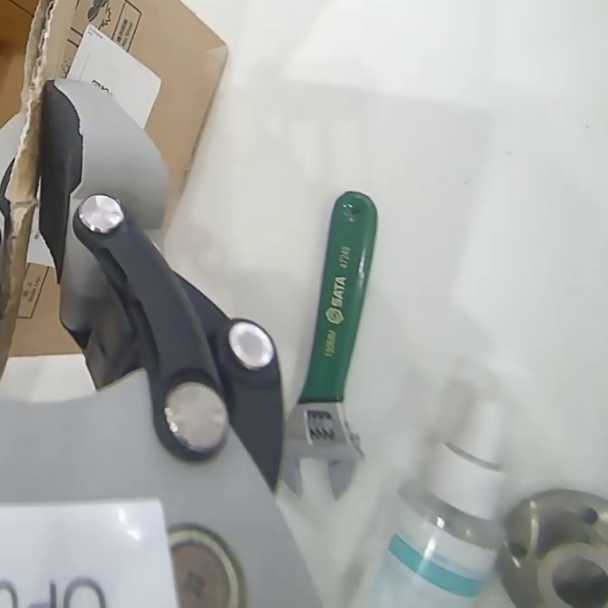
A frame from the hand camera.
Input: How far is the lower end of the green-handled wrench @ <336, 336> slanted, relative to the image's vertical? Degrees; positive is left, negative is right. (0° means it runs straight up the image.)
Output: 9
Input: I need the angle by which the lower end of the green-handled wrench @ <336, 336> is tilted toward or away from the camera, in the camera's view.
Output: Away by 8 degrees
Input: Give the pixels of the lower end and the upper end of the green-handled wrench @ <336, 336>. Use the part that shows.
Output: <306, 498> and <356, 192>
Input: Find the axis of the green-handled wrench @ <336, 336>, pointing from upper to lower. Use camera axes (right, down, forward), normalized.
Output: x=-0.21, y=0.97, z=0.09
